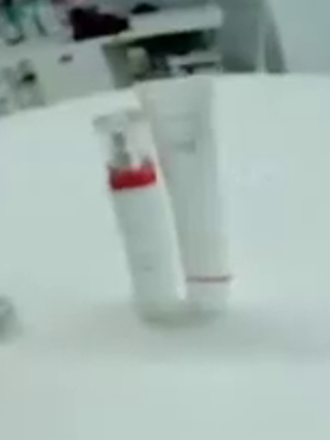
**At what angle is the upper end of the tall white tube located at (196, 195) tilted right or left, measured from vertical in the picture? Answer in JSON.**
{"direction": "left", "degrees": 10}

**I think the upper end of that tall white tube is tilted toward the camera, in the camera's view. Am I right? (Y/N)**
Y

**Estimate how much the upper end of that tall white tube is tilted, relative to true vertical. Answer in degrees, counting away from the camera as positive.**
1

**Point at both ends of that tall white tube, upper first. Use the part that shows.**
(167, 79) and (210, 314)

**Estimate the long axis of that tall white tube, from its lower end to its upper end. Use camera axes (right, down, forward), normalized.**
(-0.15, -0.87, -0.46)

